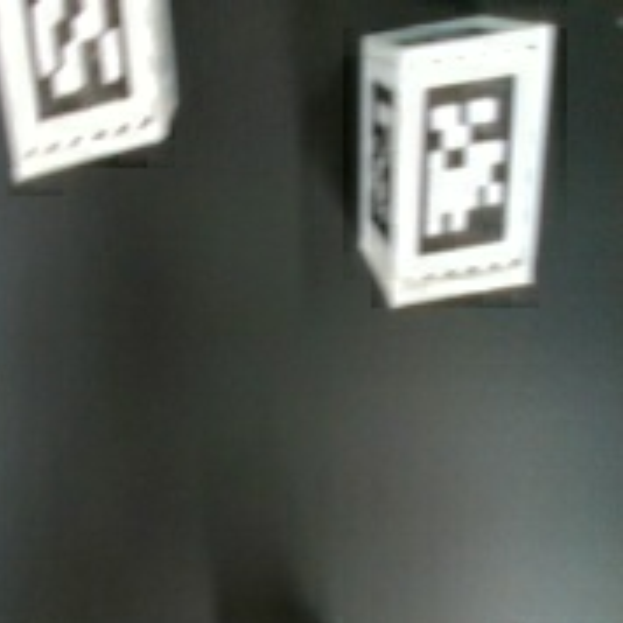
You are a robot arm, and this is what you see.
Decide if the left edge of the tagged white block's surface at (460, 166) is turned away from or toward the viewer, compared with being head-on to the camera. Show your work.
Normal (right, down, forward): (0.16, 0.29, -0.95)
Result: toward
